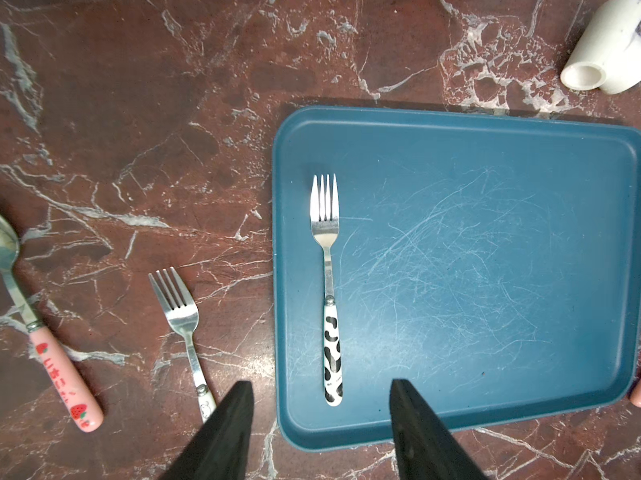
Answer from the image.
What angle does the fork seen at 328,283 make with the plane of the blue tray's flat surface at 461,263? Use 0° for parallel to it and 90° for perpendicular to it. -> 5 deg
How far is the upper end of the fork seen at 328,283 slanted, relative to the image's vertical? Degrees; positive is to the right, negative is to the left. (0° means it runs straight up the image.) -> -3
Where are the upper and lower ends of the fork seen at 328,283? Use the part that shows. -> 323,174 and 334,406
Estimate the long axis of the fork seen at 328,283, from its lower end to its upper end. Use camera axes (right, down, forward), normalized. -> x=-0.05, y=-1.00, z=-0.01
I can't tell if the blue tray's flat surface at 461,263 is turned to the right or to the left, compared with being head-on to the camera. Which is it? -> Right
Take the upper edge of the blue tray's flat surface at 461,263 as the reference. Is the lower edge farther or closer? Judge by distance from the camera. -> Farther
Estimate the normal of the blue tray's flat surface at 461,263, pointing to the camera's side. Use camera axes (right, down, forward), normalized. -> x=0.18, y=0.08, z=-0.98
